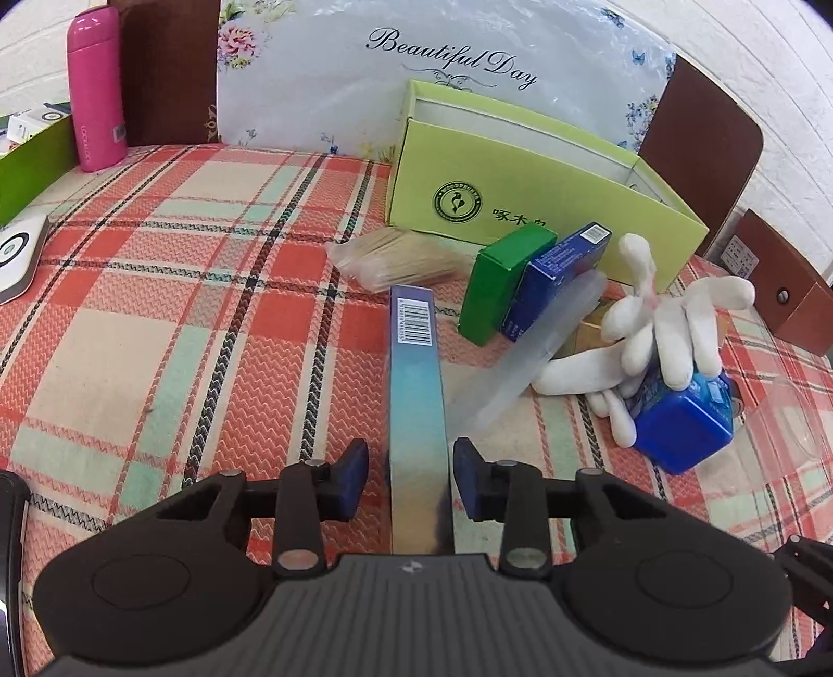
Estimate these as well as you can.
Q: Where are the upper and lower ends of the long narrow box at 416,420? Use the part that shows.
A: 411,285 and 421,555
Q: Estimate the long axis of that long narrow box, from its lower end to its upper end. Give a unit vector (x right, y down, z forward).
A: x=-0.04, y=-0.78, z=0.63
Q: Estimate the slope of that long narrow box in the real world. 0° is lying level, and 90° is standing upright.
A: 2 degrees.
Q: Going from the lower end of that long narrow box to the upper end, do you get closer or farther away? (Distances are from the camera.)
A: Farther away.
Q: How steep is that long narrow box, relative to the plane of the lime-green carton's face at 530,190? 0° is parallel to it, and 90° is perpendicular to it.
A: 87 degrees.
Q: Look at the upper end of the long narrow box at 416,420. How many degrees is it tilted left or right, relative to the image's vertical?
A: 2 degrees left.
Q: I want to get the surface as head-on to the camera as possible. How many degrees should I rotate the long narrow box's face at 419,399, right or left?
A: Turn it 13 degrees left.
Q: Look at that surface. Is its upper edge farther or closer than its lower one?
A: Farther.
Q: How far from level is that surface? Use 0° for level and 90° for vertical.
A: 4 degrees.
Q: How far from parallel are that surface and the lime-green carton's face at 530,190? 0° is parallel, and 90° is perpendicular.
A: 88 degrees.
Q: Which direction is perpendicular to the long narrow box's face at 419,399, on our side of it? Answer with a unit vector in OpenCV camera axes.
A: x=0.18, y=-0.61, z=-0.77
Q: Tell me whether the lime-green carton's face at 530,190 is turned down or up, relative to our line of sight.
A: Down.
